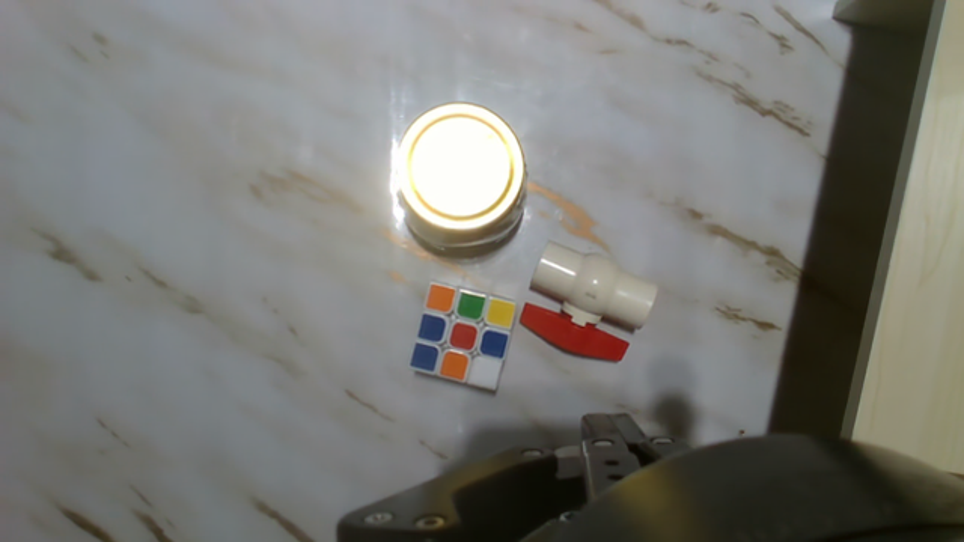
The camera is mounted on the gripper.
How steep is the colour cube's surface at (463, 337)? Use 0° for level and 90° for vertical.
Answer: 1 degree.
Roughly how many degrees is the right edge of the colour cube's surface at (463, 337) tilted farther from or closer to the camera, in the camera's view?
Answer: 2 degrees closer to the camera.
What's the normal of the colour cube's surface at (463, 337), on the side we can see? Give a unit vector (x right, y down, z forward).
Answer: [-0.01, -0.02, -1.00]
